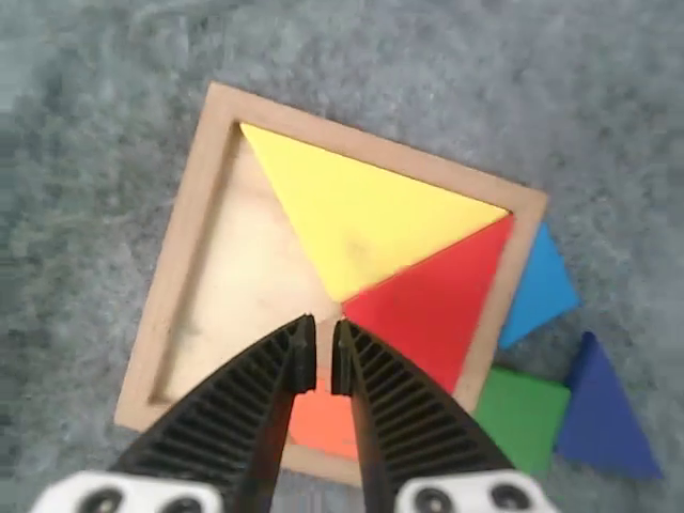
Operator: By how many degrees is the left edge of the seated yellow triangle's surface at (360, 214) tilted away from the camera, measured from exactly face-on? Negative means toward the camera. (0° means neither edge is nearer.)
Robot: -6
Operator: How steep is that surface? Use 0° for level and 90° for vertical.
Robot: 1°.
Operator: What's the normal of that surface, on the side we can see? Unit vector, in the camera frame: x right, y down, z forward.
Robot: (0.06, 0.07, -1.00)
